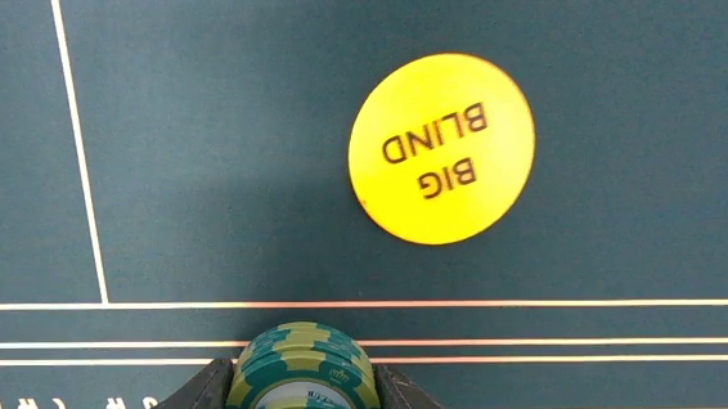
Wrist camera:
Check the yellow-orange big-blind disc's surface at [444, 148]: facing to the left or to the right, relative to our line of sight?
right
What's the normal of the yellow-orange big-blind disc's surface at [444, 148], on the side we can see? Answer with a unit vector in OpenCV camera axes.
x=0.10, y=0.17, z=-0.98
